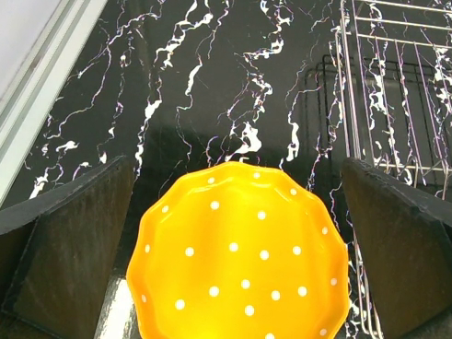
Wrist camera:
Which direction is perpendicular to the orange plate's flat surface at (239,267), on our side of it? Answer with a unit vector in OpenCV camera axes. x=0.09, y=-0.40, z=-0.91
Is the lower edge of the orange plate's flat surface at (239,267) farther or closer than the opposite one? Closer.
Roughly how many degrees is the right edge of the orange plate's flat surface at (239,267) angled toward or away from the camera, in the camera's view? 7° away from the camera.
